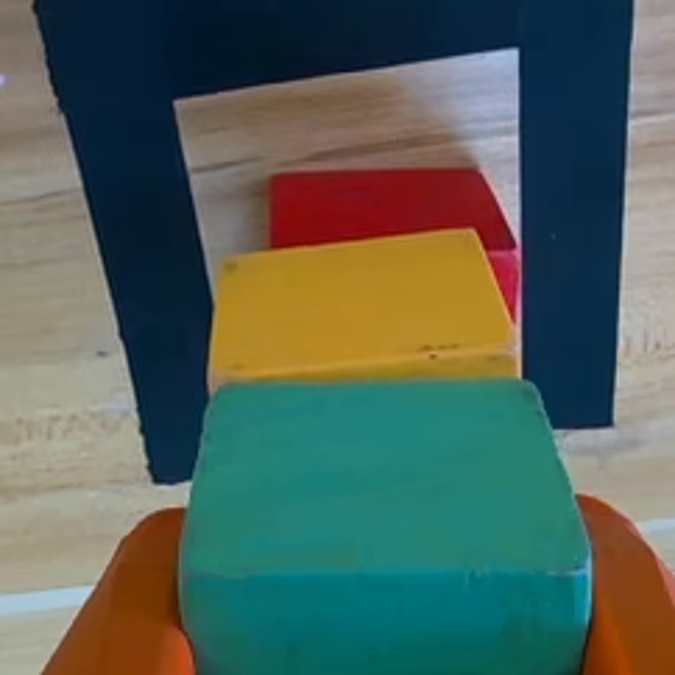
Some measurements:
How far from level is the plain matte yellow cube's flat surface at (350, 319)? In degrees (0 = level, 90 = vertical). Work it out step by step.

Normal (right, down, forward): (-0.11, -0.87, -0.48)
Up: (0.05, 0.46, -0.89)
Result: 89 degrees

